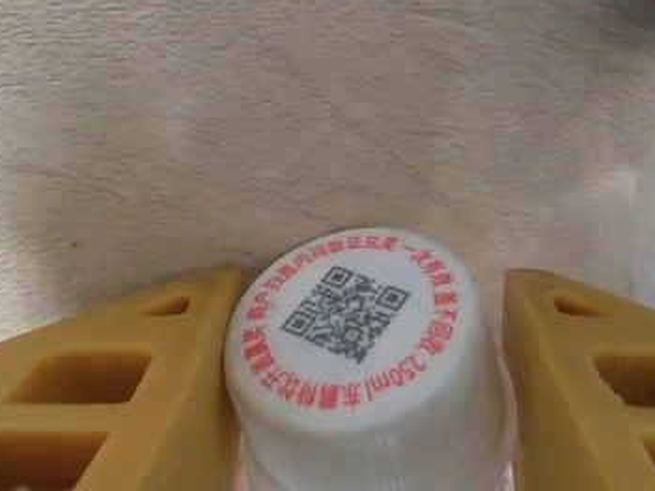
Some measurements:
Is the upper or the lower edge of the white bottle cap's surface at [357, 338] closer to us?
lower

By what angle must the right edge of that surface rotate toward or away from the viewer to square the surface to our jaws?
turn it 5 deg away from the viewer

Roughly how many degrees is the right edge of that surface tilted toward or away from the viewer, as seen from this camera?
8 deg toward

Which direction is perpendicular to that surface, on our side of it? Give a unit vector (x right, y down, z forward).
[-0.13, -0.71, -0.69]

